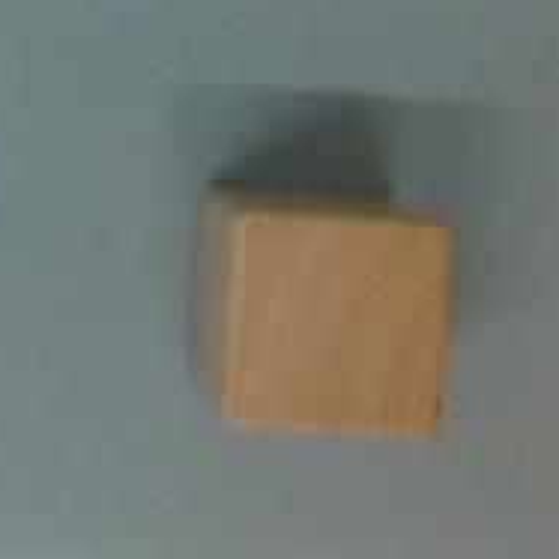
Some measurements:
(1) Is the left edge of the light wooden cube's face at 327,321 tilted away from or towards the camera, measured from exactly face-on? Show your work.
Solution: Normal (right, down, forward): x=0.19, y=0.17, z=-0.97
Result: towards
